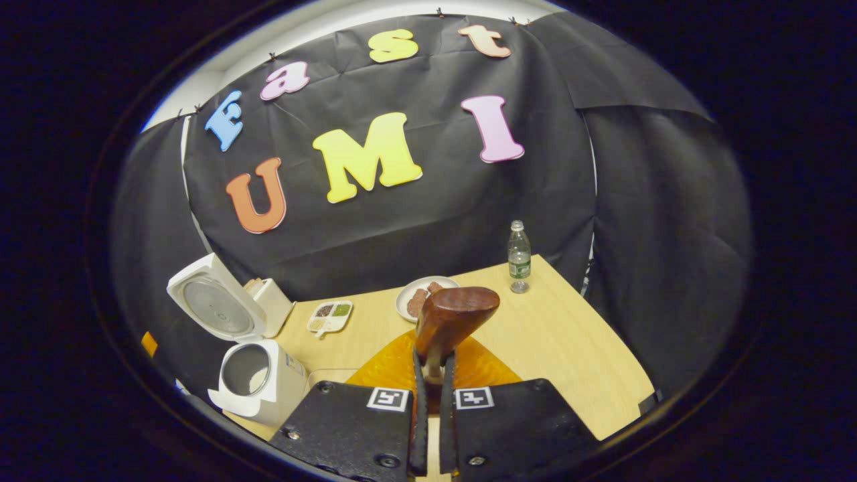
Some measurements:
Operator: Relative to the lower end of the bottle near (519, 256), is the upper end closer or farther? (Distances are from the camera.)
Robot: closer
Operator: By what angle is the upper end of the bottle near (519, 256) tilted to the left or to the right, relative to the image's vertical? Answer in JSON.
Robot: {"direction": "left", "degrees": 2}
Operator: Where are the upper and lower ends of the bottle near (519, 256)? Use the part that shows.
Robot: (517, 220) and (519, 292)
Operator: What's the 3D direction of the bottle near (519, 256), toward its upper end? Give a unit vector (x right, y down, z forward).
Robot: (-0.16, -0.96, -0.24)
